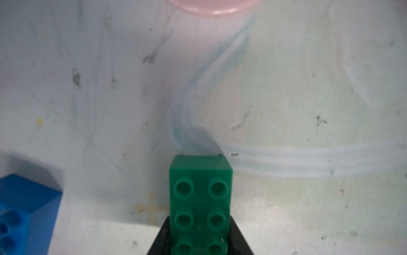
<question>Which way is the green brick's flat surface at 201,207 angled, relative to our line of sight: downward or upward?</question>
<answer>Downward</answer>
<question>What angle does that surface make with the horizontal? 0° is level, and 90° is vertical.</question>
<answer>5°</answer>
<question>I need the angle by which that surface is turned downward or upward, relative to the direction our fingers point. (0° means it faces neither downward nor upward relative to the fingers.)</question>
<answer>20° upward</answer>
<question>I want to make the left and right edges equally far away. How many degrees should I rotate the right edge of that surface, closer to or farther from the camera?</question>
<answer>Turn it 1° closer to the camera</answer>
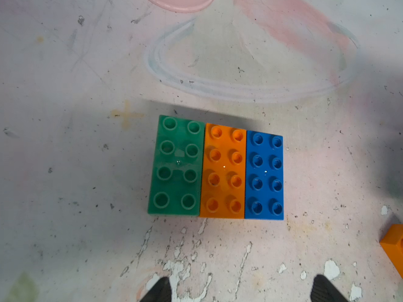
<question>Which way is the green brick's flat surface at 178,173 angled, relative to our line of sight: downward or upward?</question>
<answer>Upward</answer>
